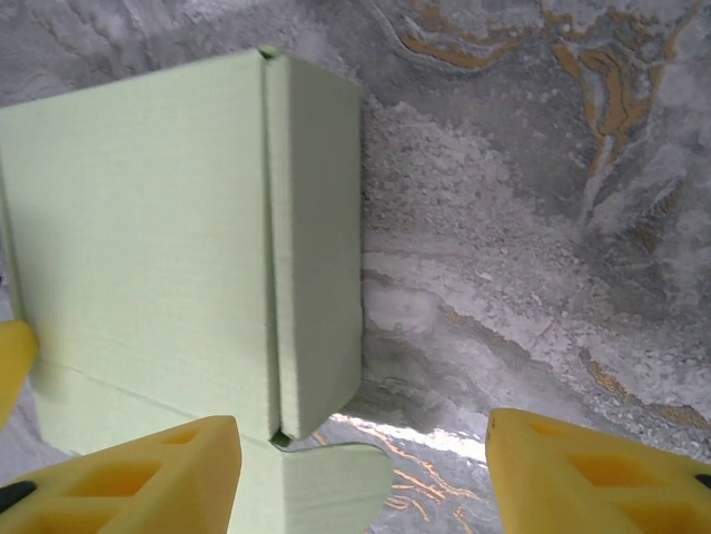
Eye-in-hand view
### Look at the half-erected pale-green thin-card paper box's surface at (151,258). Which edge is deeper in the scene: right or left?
Left.

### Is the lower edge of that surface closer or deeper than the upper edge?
Deeper.

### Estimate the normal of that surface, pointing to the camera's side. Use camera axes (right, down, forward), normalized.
[-0.49, 0.14, -0.86]

